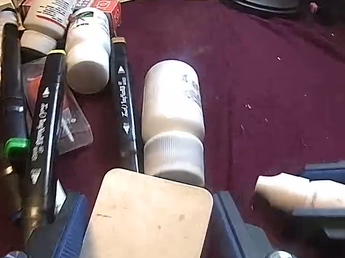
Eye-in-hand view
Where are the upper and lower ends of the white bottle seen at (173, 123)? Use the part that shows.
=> (170, 60) and (175, 187)
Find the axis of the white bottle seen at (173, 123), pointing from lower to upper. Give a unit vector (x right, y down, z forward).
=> (-0.03, -0.82, 0.57)
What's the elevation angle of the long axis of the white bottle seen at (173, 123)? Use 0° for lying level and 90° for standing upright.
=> 8°
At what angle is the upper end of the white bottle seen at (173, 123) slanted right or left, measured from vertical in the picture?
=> Left by 2°
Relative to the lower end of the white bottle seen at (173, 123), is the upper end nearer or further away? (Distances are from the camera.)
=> Further away
